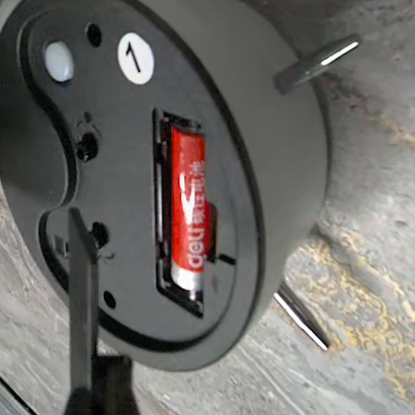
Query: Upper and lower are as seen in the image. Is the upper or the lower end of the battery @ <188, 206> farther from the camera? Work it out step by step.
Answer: Ends: upper <187, 122>; lower <190, 294>
Axis, lower to upper (right, down, forward): (0.01, -0.84, -0.54)
Result: Lower
